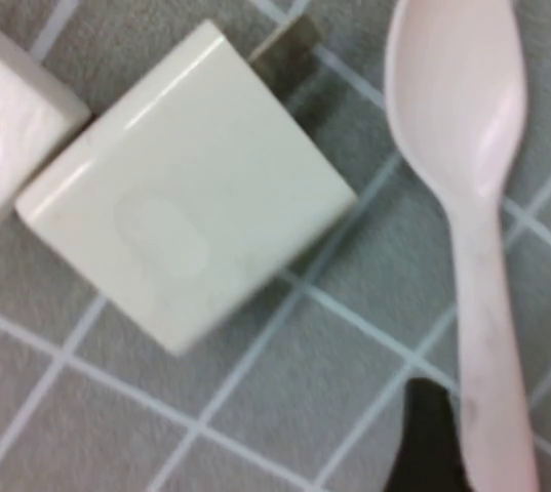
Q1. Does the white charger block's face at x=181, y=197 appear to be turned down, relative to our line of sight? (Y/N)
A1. Y

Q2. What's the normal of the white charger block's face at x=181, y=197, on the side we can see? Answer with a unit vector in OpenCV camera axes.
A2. [0.09, 0.30, -0.95]

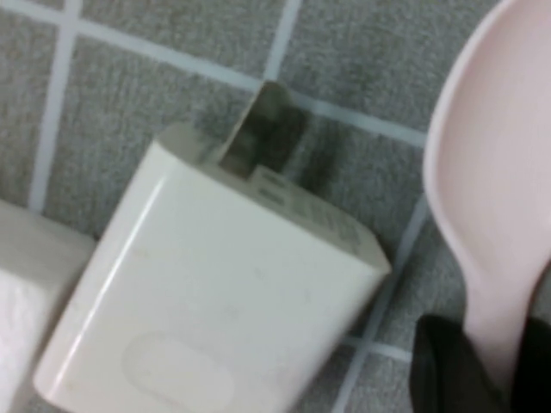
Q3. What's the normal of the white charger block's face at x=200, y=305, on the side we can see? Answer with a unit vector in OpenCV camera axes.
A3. [-0.01, 0.34, -0.94]

